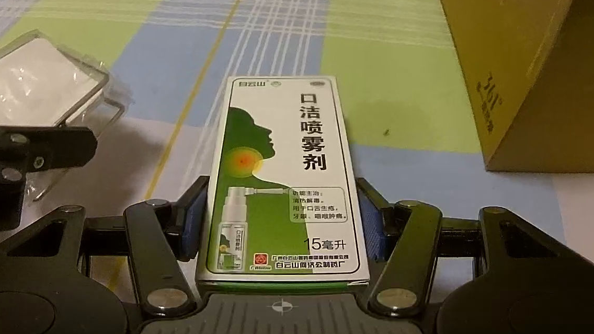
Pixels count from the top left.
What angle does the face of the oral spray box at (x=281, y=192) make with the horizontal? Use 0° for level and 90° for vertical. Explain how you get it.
Normal (right, down, forward): [0.01, -0.60, -0.80]
Up: [0.02, -0.53, -0.85]
Result: 5°
